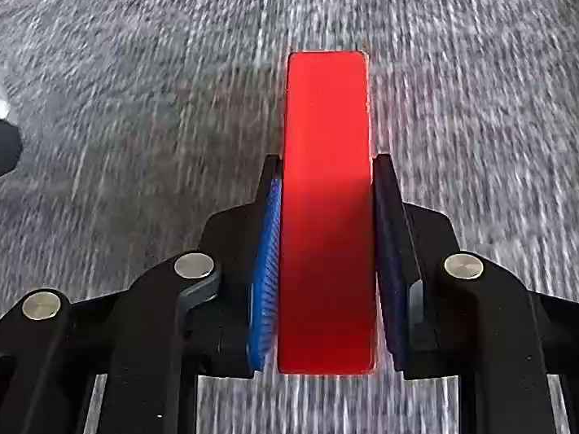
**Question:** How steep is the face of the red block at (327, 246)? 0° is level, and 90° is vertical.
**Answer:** 8°.

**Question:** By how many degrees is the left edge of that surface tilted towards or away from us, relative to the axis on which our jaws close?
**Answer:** 3° away.

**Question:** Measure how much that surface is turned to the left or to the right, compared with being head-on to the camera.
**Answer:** 2° left.

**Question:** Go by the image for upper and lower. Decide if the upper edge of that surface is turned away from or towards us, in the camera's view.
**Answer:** Away.

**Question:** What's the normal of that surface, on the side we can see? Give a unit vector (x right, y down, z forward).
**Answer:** (-0.11, -0.25, -0.96)

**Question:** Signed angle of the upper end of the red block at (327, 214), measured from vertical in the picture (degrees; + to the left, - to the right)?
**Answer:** 2

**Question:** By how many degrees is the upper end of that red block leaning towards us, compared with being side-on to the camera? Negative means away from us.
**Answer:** -16

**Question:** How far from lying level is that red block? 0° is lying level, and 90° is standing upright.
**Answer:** 0°.

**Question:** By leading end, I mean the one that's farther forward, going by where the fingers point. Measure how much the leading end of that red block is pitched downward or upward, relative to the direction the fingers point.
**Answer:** 42° up.

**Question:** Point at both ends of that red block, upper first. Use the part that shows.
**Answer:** (322, 52) and (331, 374)

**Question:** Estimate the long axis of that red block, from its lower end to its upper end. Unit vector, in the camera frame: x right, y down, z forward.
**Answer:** (0.00, -0.97, 0.25)

